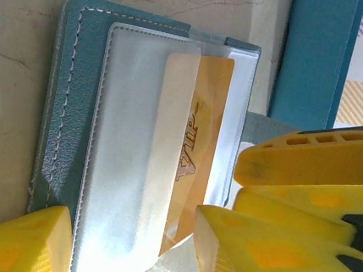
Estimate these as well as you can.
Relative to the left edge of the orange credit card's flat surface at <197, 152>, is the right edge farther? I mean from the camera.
Yes.
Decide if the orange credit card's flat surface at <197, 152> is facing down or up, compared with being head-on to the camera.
Down.
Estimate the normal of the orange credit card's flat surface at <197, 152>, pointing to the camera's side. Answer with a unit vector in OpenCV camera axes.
(0.86, 0.29, -0.42)
